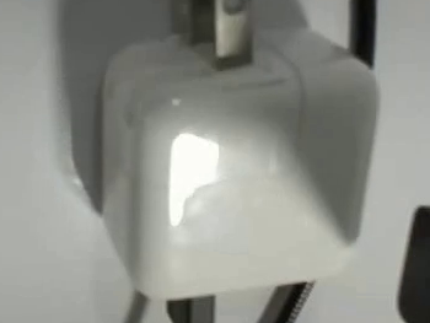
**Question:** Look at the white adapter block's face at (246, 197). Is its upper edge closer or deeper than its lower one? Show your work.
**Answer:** Normal (right, down, forward): x=0.35, y=0.45, z=-0.82
Result: Closer.

